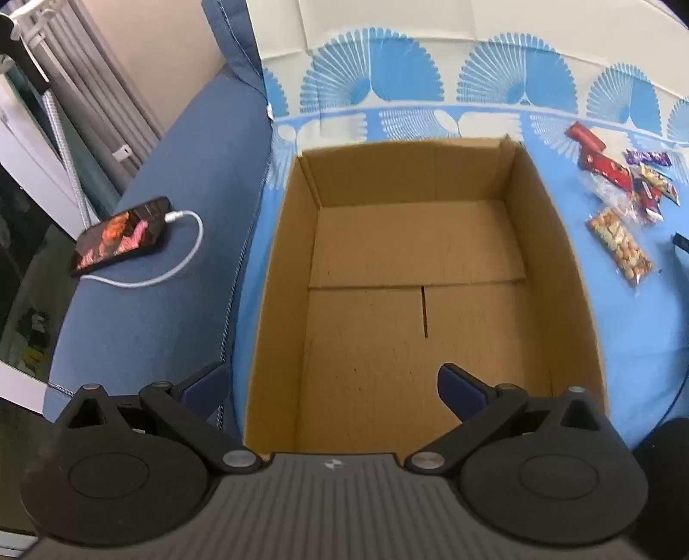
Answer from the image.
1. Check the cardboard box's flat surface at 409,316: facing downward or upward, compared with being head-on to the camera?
upward
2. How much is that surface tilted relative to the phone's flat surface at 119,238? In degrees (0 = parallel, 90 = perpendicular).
4°
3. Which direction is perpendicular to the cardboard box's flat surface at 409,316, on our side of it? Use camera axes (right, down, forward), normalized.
(-0.17, -0.50, -0.85)
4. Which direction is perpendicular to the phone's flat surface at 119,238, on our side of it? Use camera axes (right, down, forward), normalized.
(-0.11, -0.51, -0.86)
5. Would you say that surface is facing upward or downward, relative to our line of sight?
upward
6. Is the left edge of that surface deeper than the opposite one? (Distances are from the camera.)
yes
